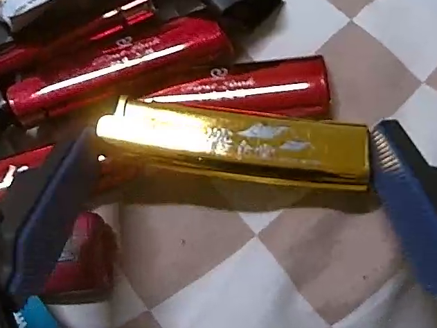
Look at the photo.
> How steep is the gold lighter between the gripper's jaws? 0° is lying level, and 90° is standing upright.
2°.
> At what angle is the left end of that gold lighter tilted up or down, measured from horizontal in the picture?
Up by 9°.
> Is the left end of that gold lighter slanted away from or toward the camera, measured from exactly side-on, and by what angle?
Away from the camera by 4°.
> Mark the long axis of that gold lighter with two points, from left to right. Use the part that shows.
(97, 121) and (371, 162)
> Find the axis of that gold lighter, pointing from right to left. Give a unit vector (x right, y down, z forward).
[-0.98, -0.16, 0.09]
